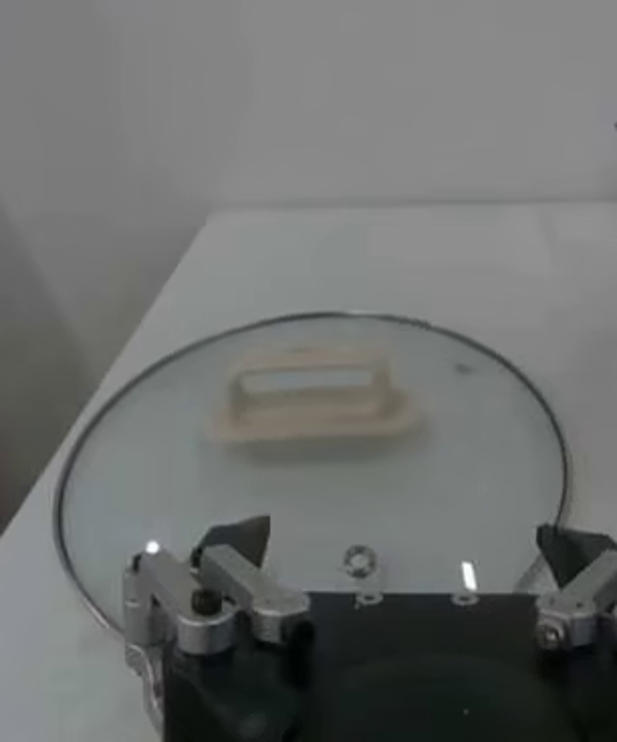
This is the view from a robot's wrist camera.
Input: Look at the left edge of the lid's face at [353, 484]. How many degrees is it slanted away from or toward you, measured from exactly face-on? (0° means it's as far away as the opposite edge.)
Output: away from me by 4 degrees
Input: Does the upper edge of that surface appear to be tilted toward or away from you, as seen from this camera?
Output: away from me
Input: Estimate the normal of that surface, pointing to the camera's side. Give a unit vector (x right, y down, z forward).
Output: [-0.10, -0.79, -0.60]
